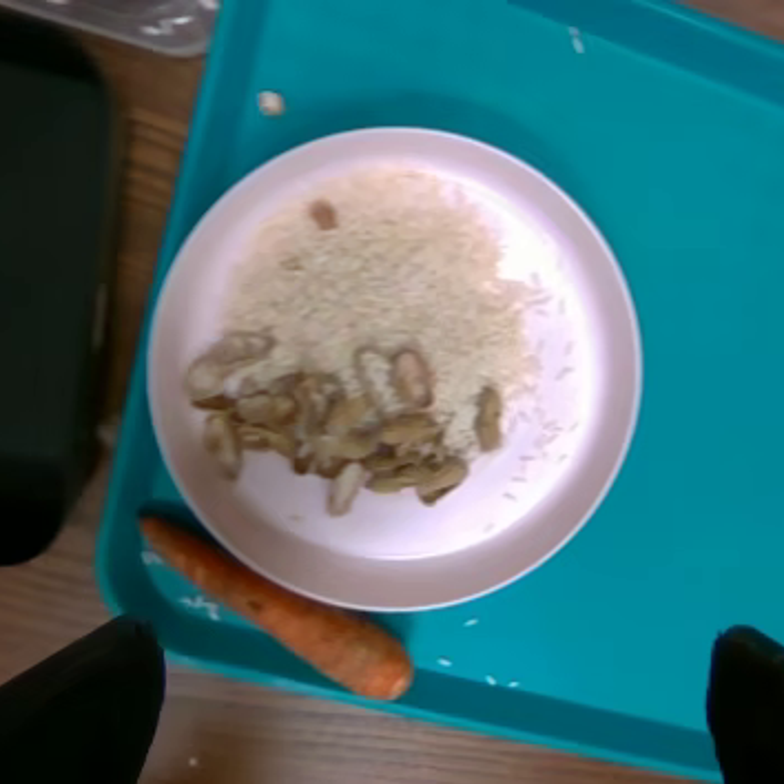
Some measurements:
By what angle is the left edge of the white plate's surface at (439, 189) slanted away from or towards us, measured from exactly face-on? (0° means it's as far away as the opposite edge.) towards us by 6°
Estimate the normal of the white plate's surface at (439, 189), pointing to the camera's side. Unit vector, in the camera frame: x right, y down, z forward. [0.03, 0.22, -0.98]
